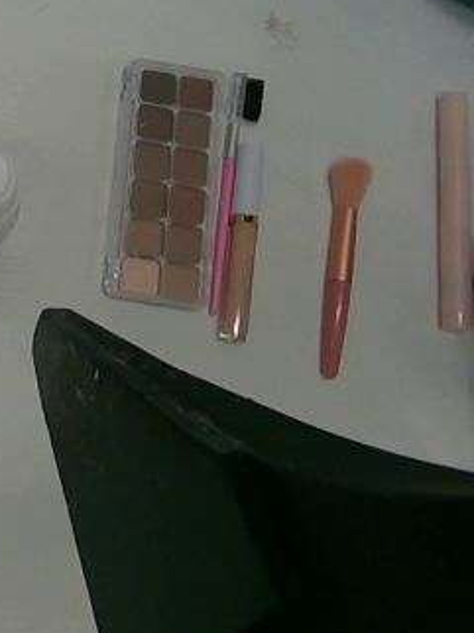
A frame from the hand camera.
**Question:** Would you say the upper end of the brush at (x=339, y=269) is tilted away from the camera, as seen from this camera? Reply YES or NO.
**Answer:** YES

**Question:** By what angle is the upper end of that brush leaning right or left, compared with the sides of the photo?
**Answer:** Right by 5 degrees

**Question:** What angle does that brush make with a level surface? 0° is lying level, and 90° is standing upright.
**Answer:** 0 degrees

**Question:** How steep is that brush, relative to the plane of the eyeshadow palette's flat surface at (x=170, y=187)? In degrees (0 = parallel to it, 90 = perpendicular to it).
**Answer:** 0 degrees

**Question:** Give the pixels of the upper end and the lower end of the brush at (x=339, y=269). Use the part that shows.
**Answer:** (x=350, y=159) and (x=329, y=378)

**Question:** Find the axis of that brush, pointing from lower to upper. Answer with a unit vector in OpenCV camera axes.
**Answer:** [0.13, -0.98, 0.17]

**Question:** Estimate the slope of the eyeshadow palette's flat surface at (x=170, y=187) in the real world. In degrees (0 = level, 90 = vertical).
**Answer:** 1 degree

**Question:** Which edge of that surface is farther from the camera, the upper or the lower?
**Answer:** The upper edge

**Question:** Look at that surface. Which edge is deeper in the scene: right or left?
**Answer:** The right edge

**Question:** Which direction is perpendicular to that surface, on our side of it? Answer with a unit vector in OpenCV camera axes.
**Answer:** [0.45, -0.09, -0.89]

